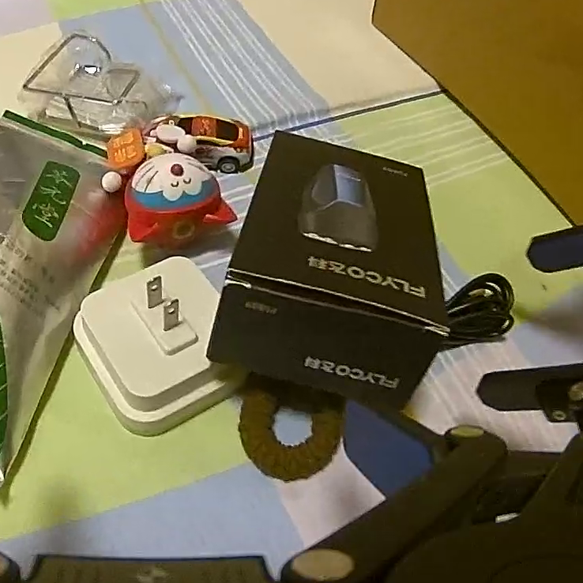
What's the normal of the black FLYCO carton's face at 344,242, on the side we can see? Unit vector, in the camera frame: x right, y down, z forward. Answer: x=0.24, y=-0.75, z=-0.62
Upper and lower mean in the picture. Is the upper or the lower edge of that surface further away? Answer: The upper edge
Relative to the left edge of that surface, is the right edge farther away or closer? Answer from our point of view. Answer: Farther away
